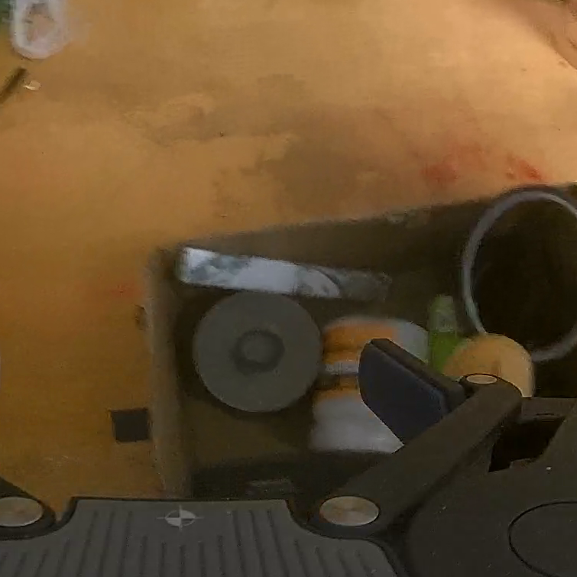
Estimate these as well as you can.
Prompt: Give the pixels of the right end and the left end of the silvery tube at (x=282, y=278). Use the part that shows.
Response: (x=389, y=289) and (x=176, y=265)

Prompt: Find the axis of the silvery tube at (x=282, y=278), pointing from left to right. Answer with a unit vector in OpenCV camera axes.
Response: x=0.83, y=0.09, z=0.55

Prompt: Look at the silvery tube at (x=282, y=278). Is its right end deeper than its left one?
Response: yes

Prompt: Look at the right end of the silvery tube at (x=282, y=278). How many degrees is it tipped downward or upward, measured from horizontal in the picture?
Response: 6° down

